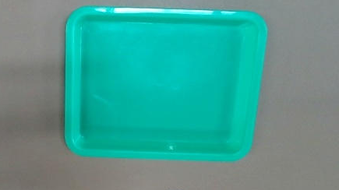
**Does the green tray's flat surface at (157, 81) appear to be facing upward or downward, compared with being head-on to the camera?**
Down

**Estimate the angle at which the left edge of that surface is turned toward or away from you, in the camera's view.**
Toward by 9 deg

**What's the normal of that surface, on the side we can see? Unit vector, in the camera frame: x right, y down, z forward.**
(0.19, 0.22, -0.96)

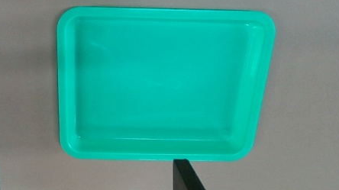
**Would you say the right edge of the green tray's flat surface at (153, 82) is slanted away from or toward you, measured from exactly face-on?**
Away

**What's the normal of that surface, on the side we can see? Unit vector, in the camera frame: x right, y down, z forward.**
(0.19, 0.41, -0.89)

